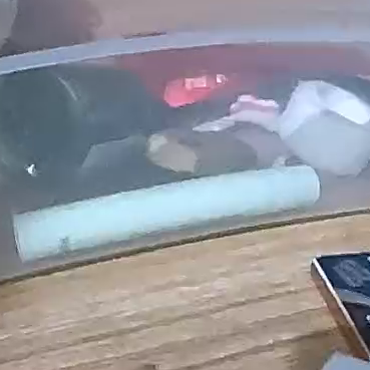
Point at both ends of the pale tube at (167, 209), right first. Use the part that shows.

(319, 182) and (16, 244)

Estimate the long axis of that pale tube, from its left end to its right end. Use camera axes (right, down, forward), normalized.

[0.92, -0.18, 0.34]

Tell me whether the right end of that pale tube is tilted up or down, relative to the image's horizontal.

up

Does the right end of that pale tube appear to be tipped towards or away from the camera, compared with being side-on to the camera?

away from the camera

